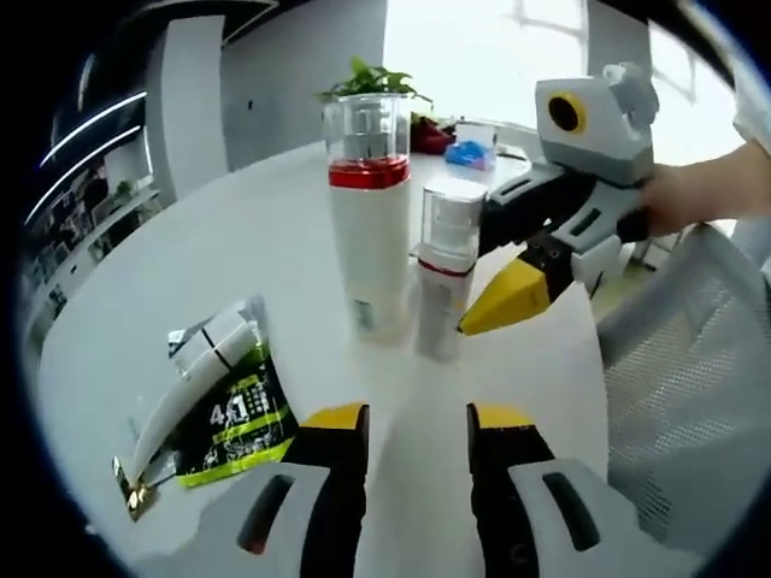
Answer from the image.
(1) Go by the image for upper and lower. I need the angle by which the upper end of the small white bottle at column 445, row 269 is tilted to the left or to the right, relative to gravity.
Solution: 1 degree left.
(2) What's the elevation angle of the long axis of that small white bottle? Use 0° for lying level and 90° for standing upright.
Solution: 86 degrees.
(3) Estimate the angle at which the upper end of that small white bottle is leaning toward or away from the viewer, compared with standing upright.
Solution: 4 degrees away.
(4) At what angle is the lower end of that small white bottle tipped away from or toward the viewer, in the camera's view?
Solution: 36 degrees away.
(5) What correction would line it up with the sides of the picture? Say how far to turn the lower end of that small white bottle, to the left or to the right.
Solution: Turn it 6 degrees right.
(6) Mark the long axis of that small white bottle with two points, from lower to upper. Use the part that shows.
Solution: column 434, row 360 and column 454, row 177
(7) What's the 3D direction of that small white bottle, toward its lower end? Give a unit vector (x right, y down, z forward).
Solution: (0.04, 0.81, 0.58)
